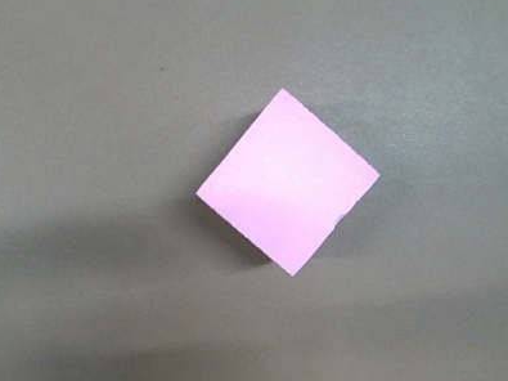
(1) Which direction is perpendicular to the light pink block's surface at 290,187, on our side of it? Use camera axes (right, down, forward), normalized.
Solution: x=0.05, y=0.00, z=-1.00
